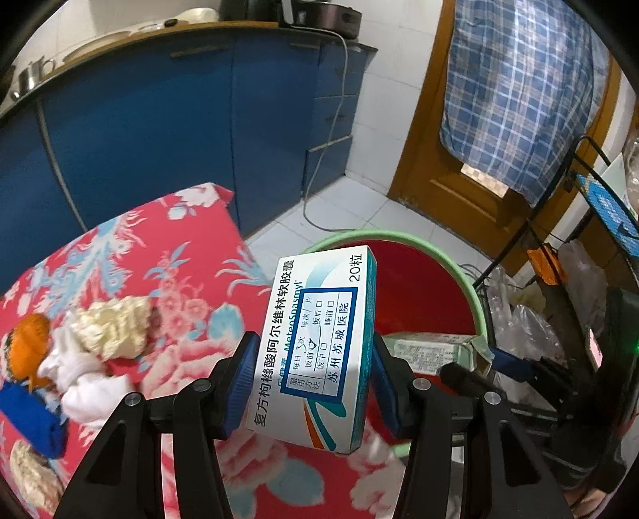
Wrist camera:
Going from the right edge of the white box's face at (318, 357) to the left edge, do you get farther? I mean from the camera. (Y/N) Y
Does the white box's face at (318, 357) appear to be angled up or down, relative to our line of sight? Up.
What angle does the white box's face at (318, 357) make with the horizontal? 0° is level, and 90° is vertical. 31 deg.
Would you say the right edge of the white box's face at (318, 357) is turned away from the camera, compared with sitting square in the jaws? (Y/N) N
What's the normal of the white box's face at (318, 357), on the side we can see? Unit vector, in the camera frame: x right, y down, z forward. x=-0.38, y=-0.47, z=-0.79
